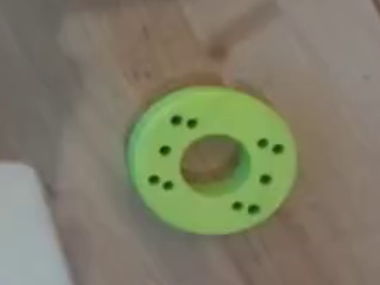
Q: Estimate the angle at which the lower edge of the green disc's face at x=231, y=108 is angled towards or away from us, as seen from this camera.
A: 13 deg away.
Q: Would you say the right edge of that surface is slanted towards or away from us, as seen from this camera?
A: Away.
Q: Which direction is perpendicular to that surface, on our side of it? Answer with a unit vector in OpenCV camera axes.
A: x=0.29, y=0.25, z=-0.92
